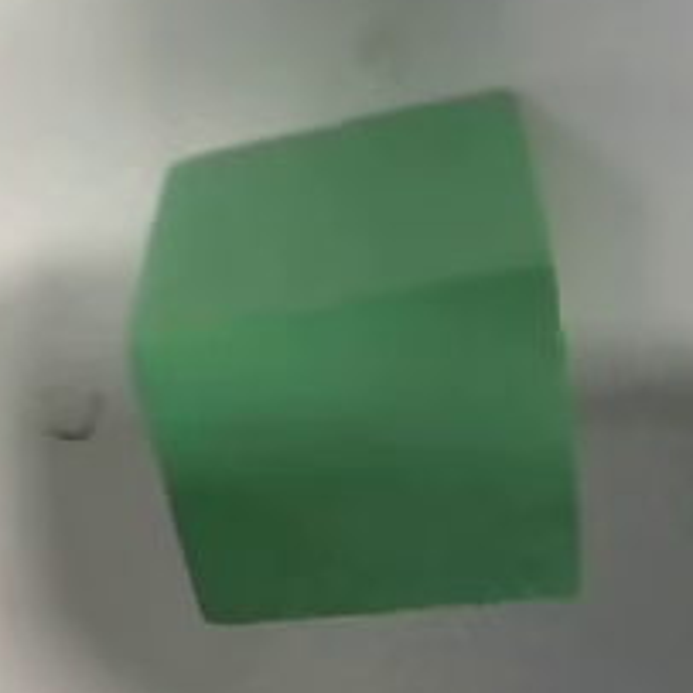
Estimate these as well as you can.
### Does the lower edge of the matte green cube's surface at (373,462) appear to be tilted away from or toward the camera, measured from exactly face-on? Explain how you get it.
Normal (right, down, forward): (-0.04, 0.49, -0.87)
Result: away

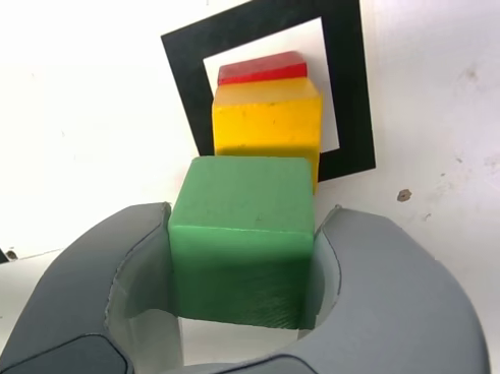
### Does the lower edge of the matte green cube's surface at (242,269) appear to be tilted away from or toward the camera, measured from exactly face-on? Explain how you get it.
Normal (right, down, forward): (-0.07, 0.38, -0.92)
Result: away

